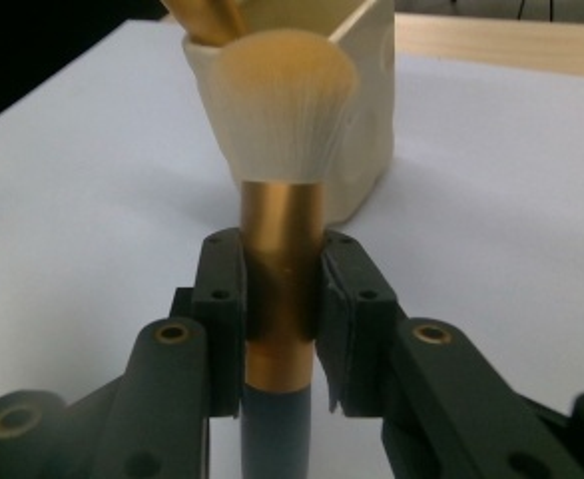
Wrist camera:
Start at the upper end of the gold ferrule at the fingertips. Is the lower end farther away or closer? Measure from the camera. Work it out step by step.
Ends: lower (281, 392); upper (281, 182)
Axis, upper to lower (right, down, forward): (0.00, 0.97, 0.24)
Result: farther away

